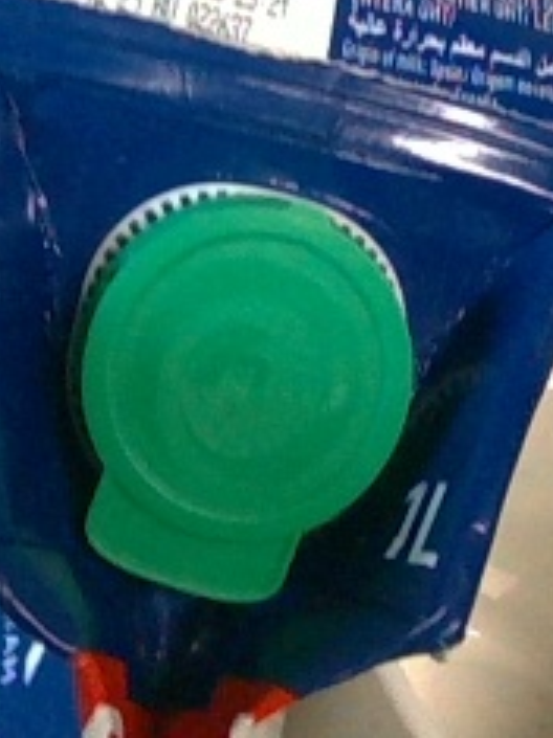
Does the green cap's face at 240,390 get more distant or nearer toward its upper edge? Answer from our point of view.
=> Nearer
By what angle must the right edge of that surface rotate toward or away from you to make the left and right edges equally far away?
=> Turn it toward me by 2 degrees
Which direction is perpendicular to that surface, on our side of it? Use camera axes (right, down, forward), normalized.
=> (0.06, 0.42, -0.91)
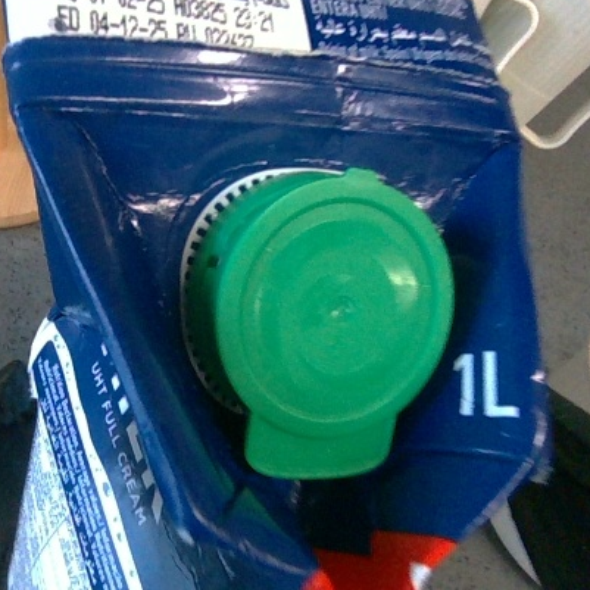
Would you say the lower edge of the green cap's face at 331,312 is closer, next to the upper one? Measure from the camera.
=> No
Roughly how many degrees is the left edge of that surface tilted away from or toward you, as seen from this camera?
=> Toward by 28 degrees
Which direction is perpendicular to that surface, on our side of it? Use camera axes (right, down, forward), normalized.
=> (0.41, 0.14, -0.90)
